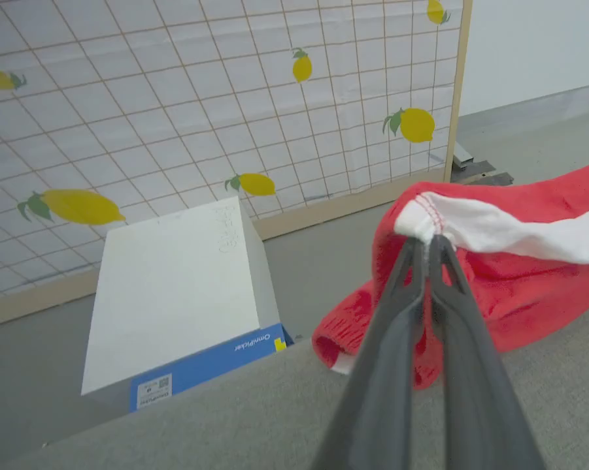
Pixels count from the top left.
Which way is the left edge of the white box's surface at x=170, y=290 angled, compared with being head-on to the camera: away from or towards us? away from us
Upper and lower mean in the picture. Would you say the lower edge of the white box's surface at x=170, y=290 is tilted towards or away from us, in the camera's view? towards us
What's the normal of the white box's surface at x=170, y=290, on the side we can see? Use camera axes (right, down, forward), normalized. x=-0.26, y=-0.63, z=-0.73
